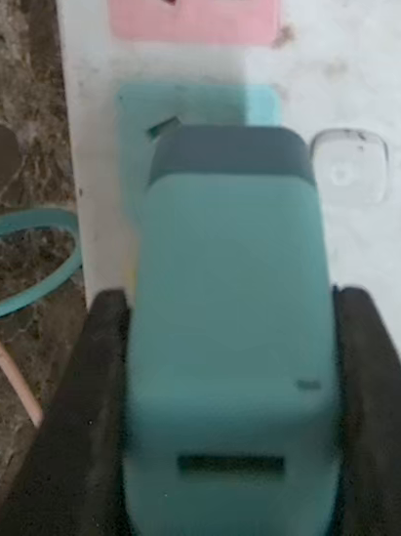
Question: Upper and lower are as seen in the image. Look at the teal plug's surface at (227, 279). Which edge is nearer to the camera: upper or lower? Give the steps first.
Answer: Normal (right, down, forward): [-0.04, -0.63, -0.78]
Result: lower

